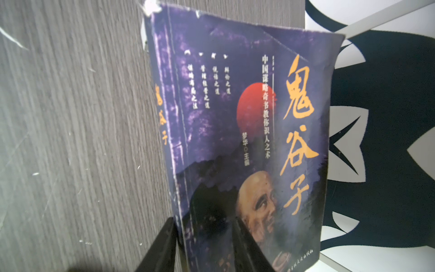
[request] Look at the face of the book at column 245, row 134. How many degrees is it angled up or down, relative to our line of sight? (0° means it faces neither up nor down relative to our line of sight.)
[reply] down by 7 degrees
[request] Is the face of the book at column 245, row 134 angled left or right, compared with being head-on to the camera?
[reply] right
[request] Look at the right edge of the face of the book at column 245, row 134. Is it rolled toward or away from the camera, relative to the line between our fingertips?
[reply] away from the camera
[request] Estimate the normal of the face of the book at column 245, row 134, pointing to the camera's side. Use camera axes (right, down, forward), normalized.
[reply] x=0.51, y=0.10, z=-0.85
